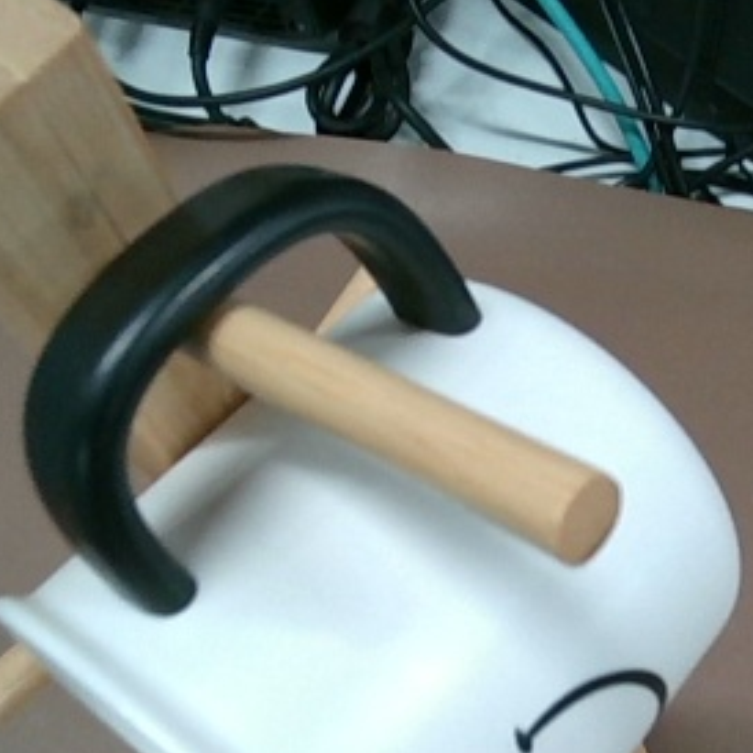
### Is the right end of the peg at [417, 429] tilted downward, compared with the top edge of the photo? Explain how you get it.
Ends: right [612, 527]; left [211, 326]
Result: yes

